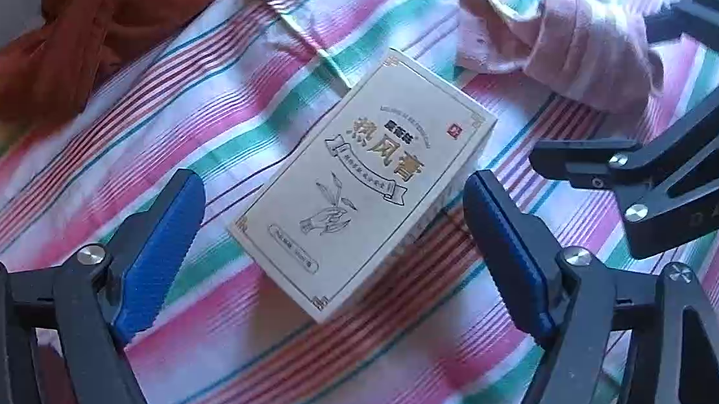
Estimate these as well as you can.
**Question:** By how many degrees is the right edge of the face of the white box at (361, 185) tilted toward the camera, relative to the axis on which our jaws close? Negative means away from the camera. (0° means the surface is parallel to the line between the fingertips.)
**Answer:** 12

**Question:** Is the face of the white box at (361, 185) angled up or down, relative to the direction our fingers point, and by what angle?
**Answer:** 43 deg up.

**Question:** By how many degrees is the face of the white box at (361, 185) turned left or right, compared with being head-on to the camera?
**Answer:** 7 deg left.

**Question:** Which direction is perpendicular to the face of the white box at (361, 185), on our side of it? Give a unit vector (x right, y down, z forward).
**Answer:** x=-0.13, y=-0.12, z=-0.98

